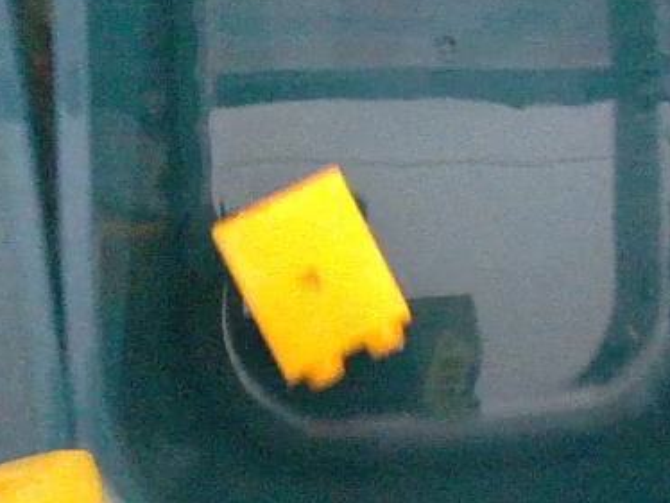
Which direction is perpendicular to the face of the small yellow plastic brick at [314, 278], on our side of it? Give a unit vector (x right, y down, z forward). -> (0.05, 0.02, -1.00)
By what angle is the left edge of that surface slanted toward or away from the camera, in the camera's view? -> Toward the camera by 1 degree
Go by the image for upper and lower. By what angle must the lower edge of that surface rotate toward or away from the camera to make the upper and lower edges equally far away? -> Turn it toward the camera by 3 degrees
